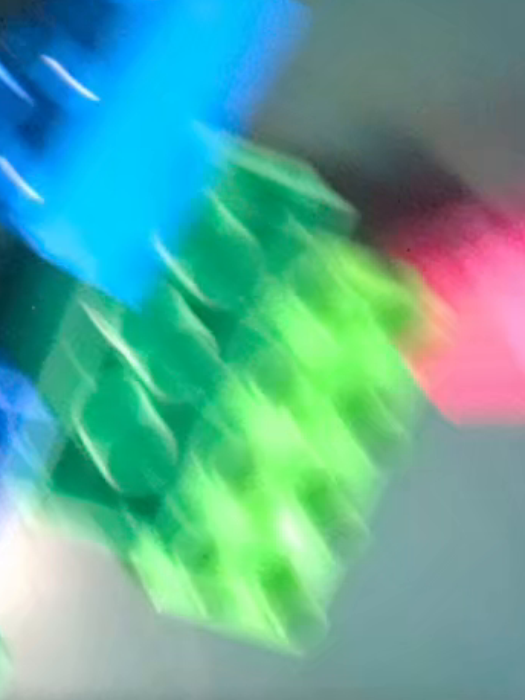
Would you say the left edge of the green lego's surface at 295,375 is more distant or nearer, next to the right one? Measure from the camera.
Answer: Nearer.
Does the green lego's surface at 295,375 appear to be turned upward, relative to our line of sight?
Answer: No.
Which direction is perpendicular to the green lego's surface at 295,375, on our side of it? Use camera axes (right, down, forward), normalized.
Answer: [0.56, 0.40, -0.72]
